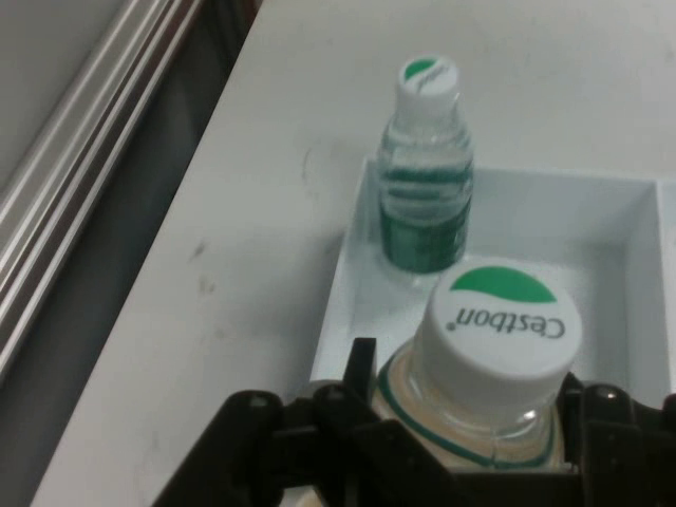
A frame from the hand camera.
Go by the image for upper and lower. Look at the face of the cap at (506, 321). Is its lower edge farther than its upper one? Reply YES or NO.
NO
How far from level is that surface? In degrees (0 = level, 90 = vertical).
17 degrees
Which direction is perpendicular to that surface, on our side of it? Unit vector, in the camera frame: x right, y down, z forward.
x=0.03, y=-0.76, z=-0.65
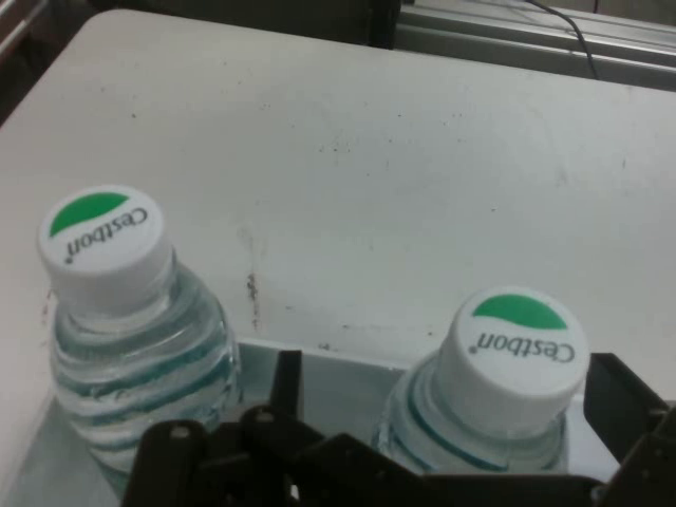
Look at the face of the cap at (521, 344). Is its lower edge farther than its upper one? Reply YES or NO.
NO
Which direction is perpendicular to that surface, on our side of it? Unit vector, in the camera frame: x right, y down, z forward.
x=-0.01, y=-0.62, z=-0.79
